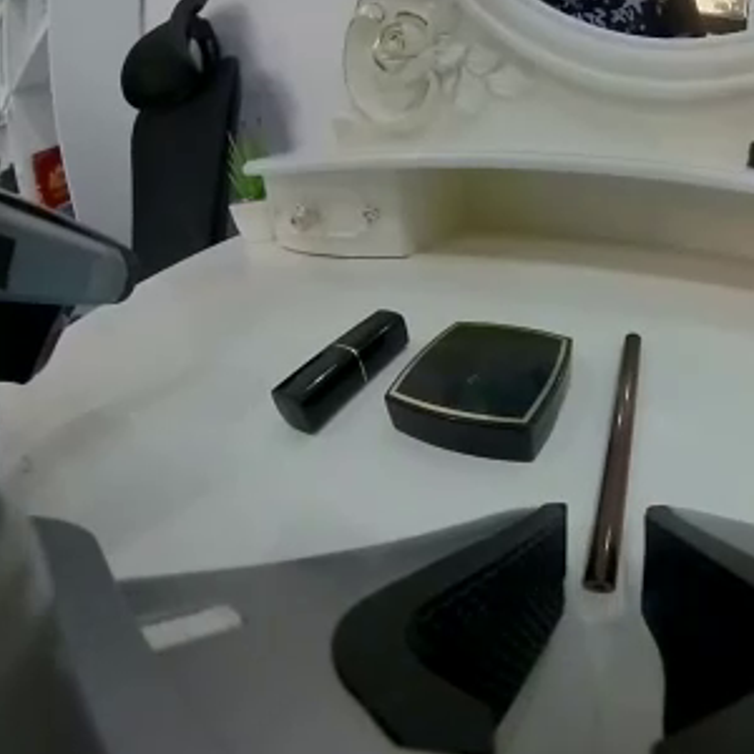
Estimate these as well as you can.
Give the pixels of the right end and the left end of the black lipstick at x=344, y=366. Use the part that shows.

x=404, y=318 and x=283, y=419

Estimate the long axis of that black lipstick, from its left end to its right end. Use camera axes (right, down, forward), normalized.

(0.63, -0.59, 0.50)

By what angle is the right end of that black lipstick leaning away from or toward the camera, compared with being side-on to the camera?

29 deg away.

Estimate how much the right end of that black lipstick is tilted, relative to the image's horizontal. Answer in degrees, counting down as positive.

-40

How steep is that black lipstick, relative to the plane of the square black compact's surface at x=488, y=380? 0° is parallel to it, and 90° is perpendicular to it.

0 deg.

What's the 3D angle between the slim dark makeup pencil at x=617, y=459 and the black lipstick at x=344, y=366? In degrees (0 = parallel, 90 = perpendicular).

6 deg.

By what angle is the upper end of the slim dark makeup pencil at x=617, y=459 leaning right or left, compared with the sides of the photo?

8 deg right.

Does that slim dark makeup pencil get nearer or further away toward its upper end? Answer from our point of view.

Further away.

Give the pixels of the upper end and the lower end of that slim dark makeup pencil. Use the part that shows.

x=634, y=335 and x=598, y=592

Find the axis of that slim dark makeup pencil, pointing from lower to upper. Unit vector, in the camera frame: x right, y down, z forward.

(0.55, -0.62, 0.55)

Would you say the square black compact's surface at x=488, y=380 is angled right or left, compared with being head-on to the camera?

Left.

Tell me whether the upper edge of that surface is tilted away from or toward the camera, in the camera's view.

Away.

